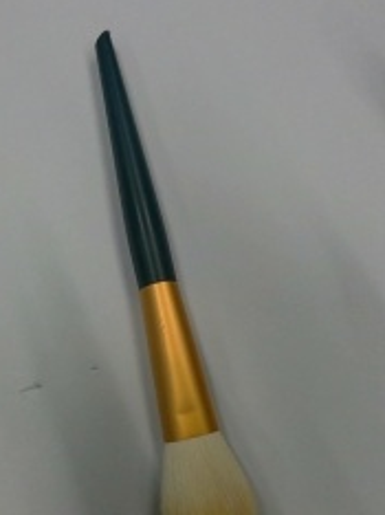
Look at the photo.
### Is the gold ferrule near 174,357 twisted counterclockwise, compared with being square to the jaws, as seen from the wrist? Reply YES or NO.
YES

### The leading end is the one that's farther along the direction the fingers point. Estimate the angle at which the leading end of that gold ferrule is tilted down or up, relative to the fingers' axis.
Up by 52°.

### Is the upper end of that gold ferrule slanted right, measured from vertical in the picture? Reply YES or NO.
NO

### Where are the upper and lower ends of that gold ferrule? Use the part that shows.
159,282 and 191,437

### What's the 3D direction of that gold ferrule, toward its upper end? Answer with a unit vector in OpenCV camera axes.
[-0.22, -0.92, 0.31]

